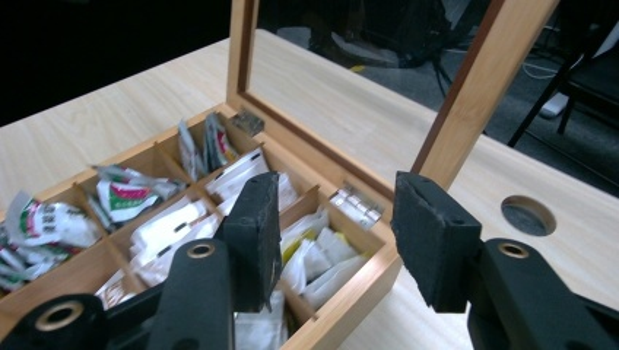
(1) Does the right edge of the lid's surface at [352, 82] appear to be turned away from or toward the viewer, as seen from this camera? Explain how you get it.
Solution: Normal (right, down, forward): x=-0.70, y=0.28, z=-0.66
Result: Toward
